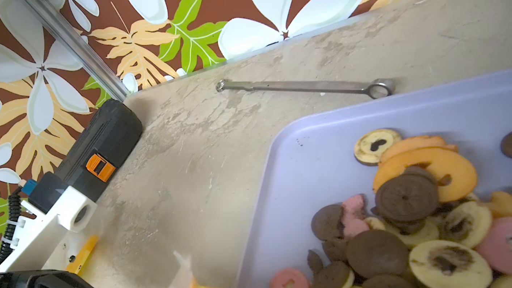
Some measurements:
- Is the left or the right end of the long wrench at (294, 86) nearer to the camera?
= Right.
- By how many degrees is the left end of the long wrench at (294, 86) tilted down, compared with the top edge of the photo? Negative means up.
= -1
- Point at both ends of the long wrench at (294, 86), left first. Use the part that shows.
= (215, 85) and (395, 88)
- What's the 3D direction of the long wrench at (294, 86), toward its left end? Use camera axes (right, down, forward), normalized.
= [-0.74, -0.21, 0.64]
